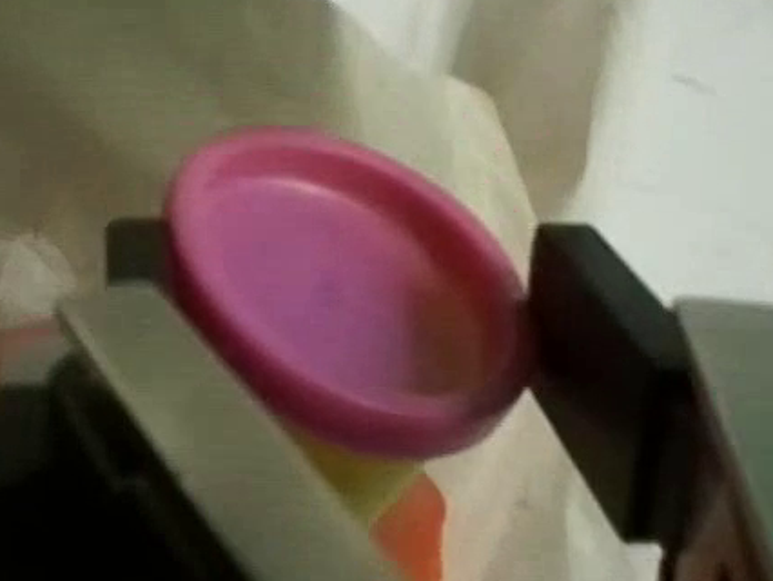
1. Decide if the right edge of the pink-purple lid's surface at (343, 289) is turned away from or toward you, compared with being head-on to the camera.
away
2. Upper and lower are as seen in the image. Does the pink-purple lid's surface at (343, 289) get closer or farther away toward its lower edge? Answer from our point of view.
closer
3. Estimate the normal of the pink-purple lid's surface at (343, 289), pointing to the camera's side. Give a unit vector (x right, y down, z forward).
(0.44, -0.68, -0.59)
